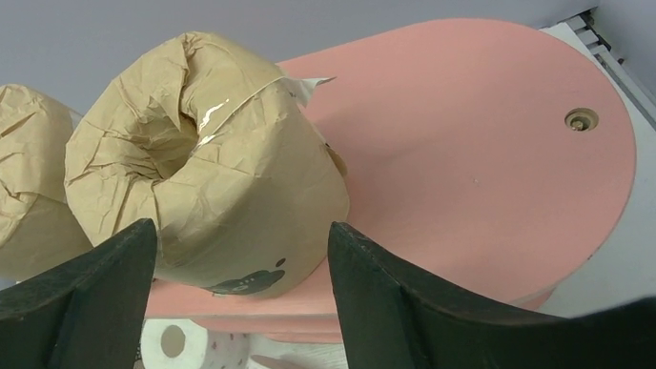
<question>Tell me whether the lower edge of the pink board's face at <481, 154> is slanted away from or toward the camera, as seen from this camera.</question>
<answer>Toward</answer>
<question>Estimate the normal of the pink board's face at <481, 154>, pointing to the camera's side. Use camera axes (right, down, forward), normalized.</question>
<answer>(-0.30, -0.38, -0.87)</answer>
